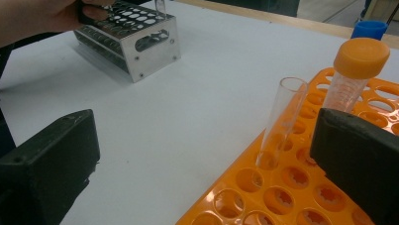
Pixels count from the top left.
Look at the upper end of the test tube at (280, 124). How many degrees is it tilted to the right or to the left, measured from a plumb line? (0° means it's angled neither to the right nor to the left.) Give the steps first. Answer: Ends: upper (296, 77); lower (263, 169)
Axis, lower to upper (right, down, forward): [0.02, -0.78, -0.63]
Up: [-0.07, -0.73, -0.68]
Result: 3 deg right
